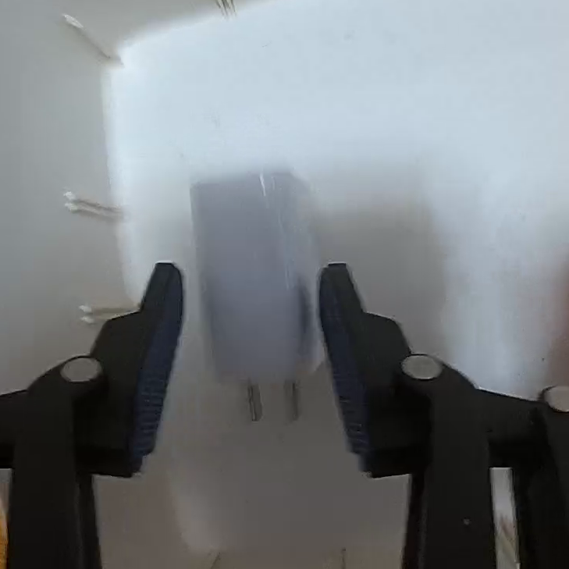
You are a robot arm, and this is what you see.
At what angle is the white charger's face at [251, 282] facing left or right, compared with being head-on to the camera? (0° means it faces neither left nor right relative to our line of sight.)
11 degrees left

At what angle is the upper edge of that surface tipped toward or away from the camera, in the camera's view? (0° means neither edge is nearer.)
0 degrees

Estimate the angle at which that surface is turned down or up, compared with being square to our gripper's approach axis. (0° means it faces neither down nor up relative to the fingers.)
30 degrees up

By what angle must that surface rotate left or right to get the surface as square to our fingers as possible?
Turn it 14 degrees right

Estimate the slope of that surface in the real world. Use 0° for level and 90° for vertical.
1 degree

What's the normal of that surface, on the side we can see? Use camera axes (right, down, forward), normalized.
(-0.12, 0.01, -0.99)

